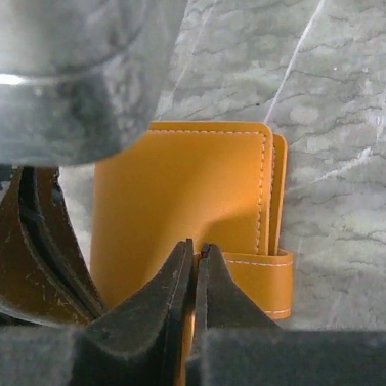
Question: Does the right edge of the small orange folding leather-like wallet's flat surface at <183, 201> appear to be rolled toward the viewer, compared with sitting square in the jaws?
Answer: Yep

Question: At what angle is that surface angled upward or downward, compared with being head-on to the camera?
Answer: Down by 2°

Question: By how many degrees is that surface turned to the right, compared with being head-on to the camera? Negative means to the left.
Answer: -25

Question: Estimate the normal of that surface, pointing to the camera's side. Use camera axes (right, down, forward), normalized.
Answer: x=-0.41, y=0.02, z=-0.91

